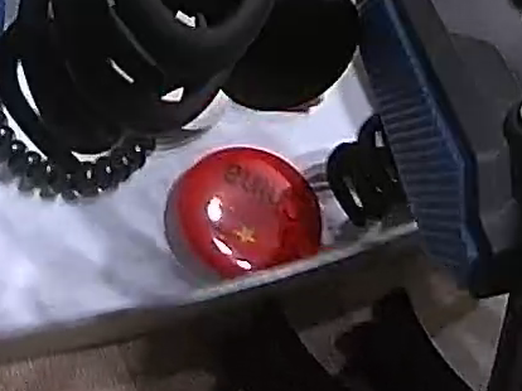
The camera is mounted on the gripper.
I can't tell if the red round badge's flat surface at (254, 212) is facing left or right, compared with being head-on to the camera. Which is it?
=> right
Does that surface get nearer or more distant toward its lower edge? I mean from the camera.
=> nearer
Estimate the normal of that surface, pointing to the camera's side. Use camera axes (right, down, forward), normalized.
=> (0.37, -0.37, -0.86)
